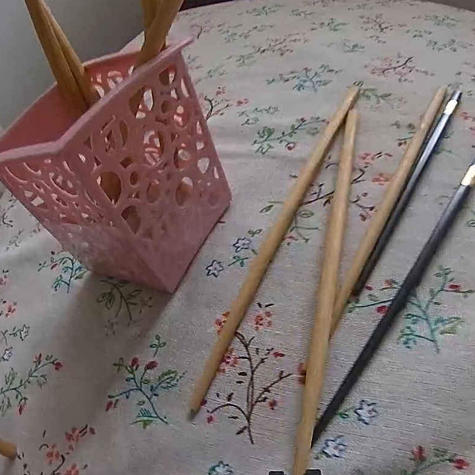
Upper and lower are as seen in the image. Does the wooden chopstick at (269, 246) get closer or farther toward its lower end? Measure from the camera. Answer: closer
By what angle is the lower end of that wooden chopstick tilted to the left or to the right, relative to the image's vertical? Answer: 27 degrees left
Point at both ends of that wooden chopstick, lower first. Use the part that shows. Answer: (192, 413) and (358, 87)
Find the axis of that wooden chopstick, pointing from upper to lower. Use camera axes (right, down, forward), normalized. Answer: (-0.41, 0.77, -0.48)
